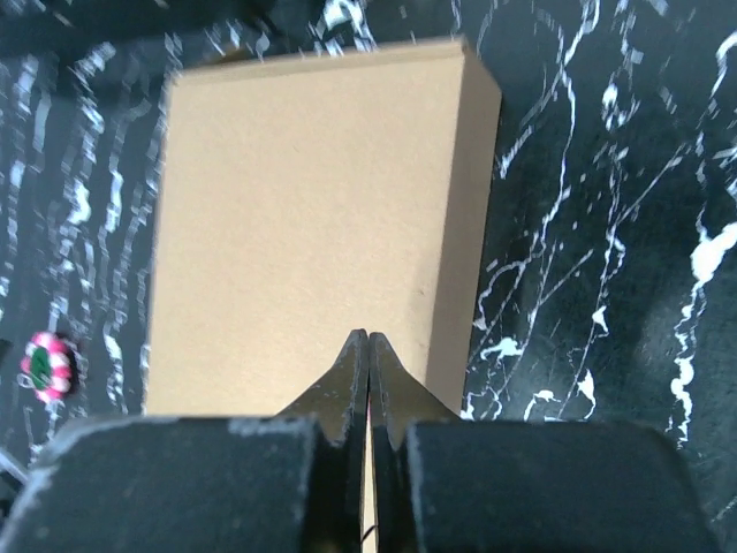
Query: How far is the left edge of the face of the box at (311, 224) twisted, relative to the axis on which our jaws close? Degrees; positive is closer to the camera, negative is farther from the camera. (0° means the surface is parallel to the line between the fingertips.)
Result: -27
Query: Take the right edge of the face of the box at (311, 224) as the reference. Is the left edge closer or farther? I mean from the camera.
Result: Farther
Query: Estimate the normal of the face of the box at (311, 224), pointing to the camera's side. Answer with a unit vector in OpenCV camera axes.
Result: [-0.47, -0.01, -0.88]
